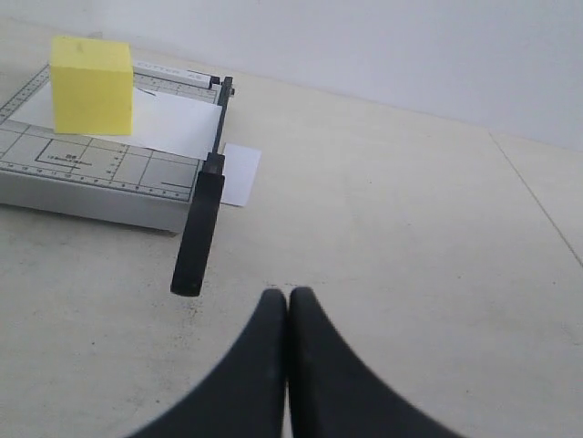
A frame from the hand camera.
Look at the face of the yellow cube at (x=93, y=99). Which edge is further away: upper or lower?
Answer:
the lower edge
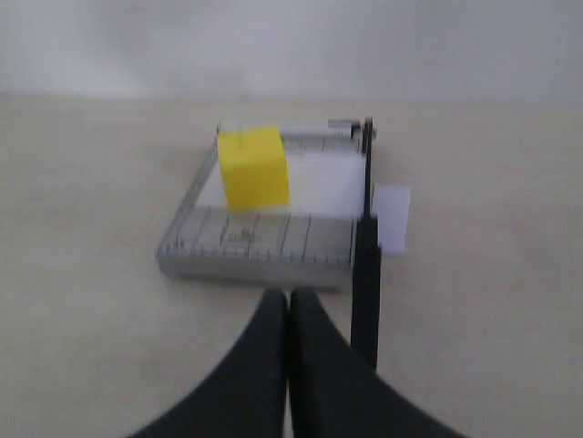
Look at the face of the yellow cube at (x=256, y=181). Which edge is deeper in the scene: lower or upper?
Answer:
the lower edge
